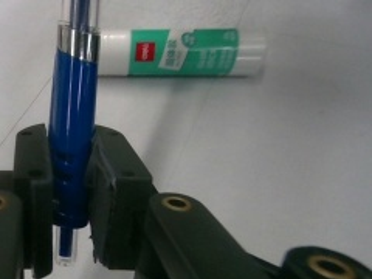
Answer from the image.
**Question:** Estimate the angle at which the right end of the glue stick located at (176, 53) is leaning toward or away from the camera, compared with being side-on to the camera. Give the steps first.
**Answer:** Ends: right (264, 53); left (99, 54)
Axis, left to right (right, down, forward): (0.97, 0.06, 0.23)
Result: 11° away from the camera

